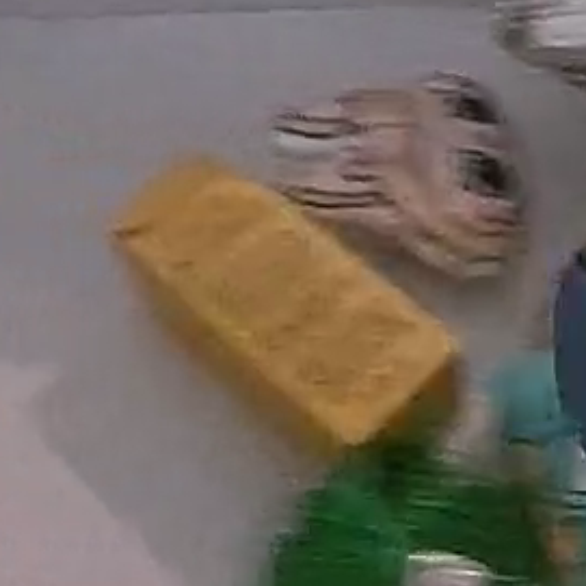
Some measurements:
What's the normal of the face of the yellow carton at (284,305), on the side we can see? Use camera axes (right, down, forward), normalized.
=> x=-0.16, y=-0.46, z=-0.87
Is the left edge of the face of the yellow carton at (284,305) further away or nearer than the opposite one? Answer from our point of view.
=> Further away
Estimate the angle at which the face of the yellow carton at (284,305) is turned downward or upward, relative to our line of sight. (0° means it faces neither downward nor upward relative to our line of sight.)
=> Up by 27°
